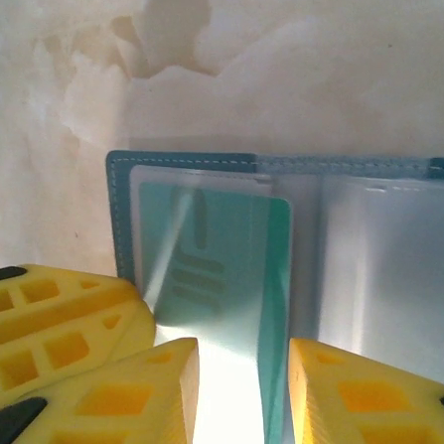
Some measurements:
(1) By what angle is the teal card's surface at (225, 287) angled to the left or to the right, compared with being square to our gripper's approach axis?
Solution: left by 28°
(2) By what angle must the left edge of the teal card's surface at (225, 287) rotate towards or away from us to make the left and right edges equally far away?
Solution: turn it towards us by 31°
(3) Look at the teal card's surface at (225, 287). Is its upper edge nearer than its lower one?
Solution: yes
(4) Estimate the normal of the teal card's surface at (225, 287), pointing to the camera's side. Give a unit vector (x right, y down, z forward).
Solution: x=-0.50, y=0.17, z=-0.85
